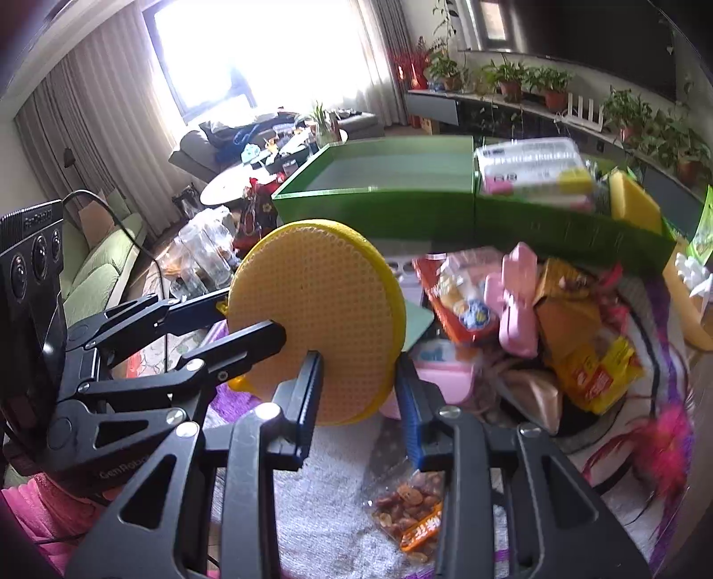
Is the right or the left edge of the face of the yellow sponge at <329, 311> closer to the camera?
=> The right edge
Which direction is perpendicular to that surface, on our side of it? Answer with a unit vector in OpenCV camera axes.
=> x=-0.36, y=0.05, z=-0.93
